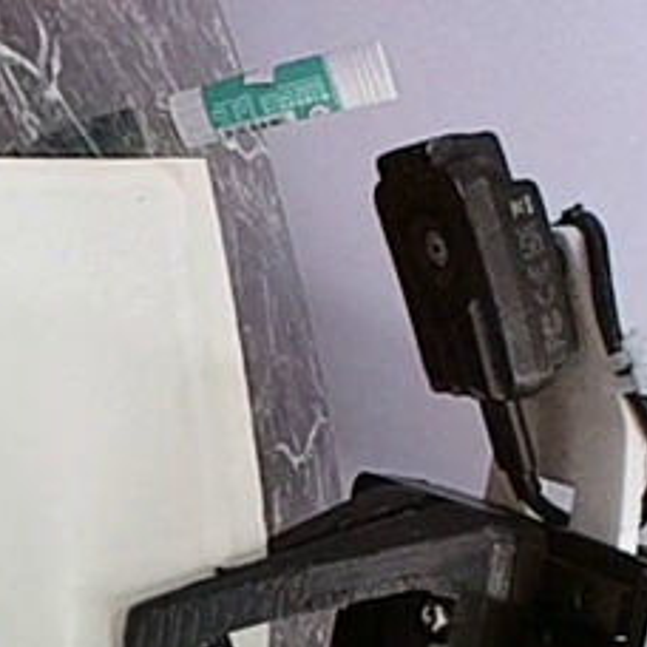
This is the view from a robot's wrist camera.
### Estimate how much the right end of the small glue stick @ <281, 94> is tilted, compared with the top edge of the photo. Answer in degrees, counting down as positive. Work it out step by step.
Ends: right <389, 69>; left <175, 123>
Result: -14

